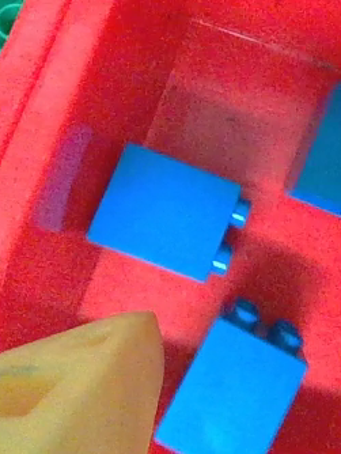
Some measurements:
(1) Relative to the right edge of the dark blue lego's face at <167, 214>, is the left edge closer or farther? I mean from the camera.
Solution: Farther
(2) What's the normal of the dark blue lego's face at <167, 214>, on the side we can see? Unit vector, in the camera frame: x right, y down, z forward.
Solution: [-0.14, 0.01, -0.99]
